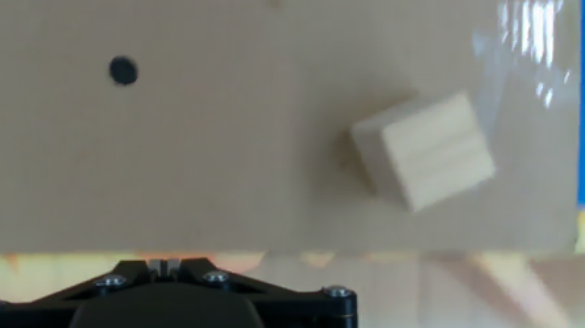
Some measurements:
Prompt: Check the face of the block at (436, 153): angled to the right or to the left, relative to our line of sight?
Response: right

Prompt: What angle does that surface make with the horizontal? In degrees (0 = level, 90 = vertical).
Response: 2°

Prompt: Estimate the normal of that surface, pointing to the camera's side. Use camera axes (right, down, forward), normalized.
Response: [0.26, 0.05, -0.96]

